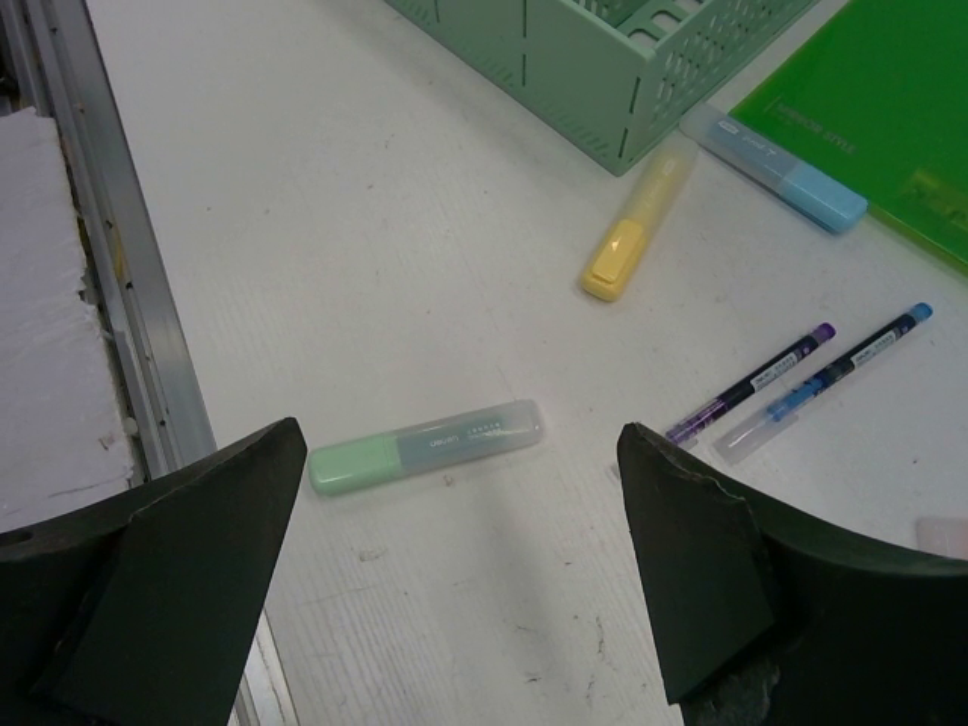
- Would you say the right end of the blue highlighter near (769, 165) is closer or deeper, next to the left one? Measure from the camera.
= Closer
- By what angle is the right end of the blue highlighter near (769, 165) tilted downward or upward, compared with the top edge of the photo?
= 33 degrees downward
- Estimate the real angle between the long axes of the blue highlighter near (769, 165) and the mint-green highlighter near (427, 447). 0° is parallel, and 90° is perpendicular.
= 60 degrees
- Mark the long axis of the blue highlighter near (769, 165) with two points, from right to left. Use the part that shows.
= (856, 221) and (686, 112)
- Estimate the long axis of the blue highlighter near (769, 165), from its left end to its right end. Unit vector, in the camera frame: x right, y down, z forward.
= (0.70, 0.64, -0.31)
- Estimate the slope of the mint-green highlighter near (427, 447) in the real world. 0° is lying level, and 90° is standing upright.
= 2 degrees
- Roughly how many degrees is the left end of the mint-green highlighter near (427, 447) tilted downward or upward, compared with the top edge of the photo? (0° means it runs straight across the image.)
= 15 degrees downward
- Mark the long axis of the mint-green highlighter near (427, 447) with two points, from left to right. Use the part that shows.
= (309, 477) and (540, 417)
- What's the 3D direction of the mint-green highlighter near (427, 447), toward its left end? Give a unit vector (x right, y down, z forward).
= (-0.97, 0.25, -0.06)
